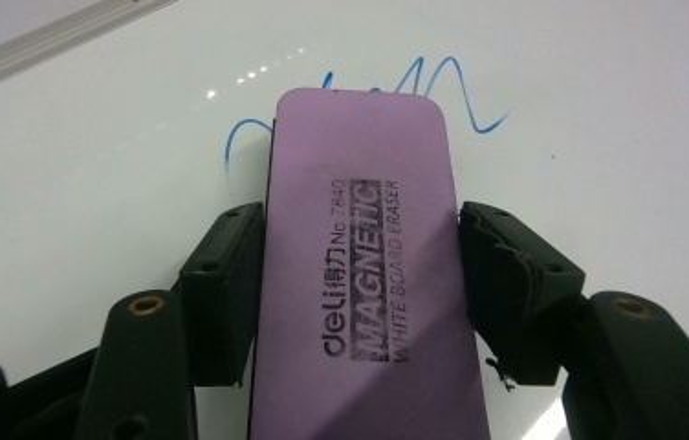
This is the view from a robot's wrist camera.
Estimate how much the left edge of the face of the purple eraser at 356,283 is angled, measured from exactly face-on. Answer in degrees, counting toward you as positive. 7
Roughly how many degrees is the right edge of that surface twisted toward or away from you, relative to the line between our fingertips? 2° away from me
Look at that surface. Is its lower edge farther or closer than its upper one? closer
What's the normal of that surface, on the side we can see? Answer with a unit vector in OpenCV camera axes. [0.09, -0.43, -0.90]
